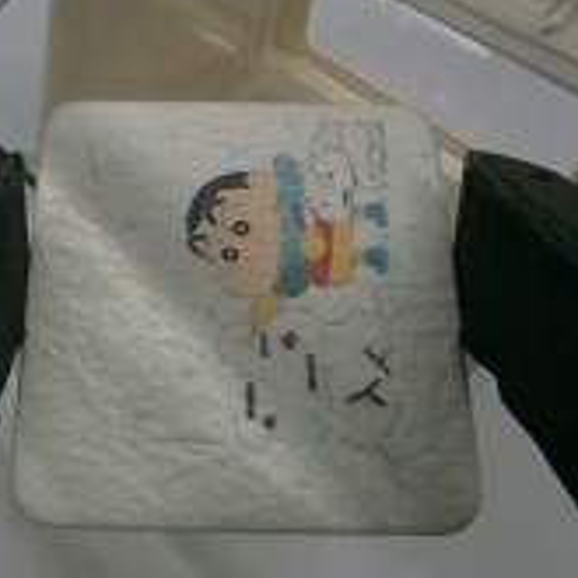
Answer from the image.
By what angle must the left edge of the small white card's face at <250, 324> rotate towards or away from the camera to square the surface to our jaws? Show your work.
Normal (right, down, forward): x=0.10, y=-0.22, z=-0.97
Line between the fingertips: x=0.99, y=-0.01, z=0.15
Result: Turn it 2 deg towards the camera
